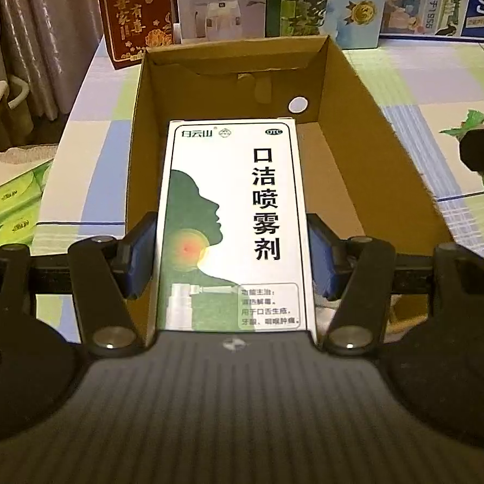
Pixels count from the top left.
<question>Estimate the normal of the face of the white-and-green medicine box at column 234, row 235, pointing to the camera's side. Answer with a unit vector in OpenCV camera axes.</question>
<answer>(-0.02, -0.41, -0.91)</answer>
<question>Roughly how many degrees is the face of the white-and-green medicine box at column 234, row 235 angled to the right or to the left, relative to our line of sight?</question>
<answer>left by 3 deg</answer>
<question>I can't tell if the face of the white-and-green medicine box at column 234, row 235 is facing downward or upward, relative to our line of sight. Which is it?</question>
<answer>up</answer>
